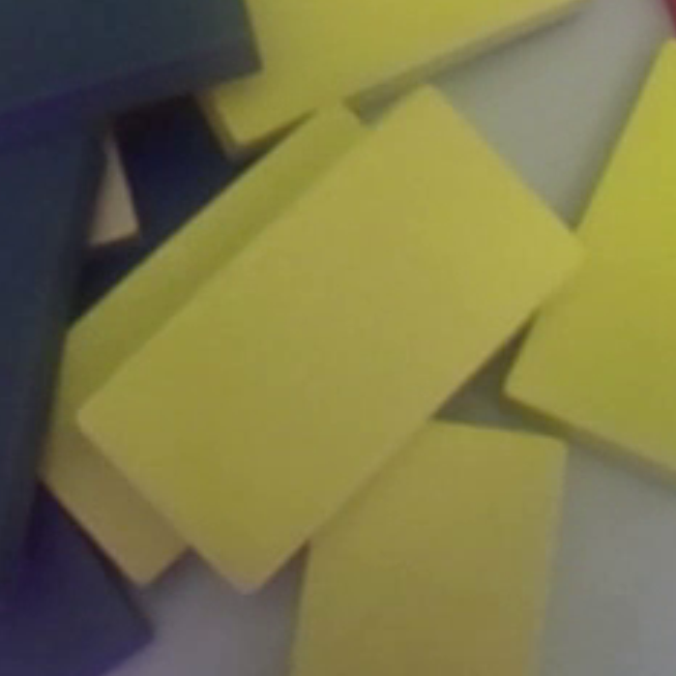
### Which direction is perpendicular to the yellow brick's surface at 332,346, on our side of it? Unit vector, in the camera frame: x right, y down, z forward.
[0.10, -0.15, -0.98]

